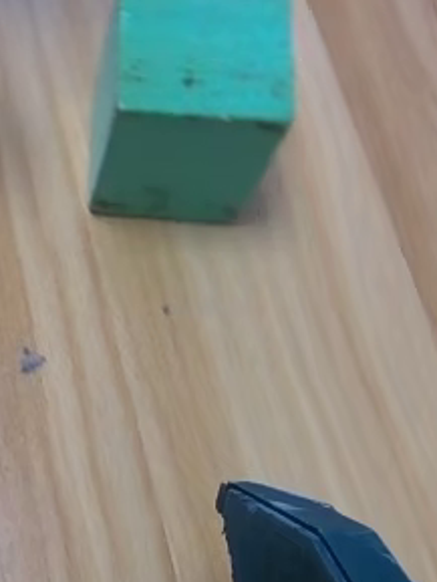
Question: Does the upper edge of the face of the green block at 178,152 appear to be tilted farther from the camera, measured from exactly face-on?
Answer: no

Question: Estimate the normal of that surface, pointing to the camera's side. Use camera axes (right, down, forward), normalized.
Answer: [0.04, 0.86, -0.51]

